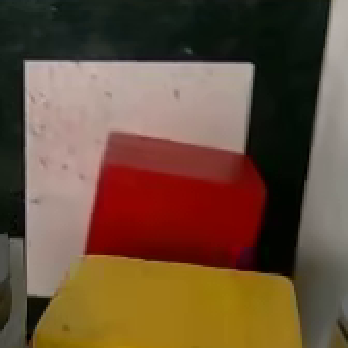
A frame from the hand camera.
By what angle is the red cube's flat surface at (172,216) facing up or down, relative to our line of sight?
down by 15 degrees
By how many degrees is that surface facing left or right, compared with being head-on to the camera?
right by 3 degrees
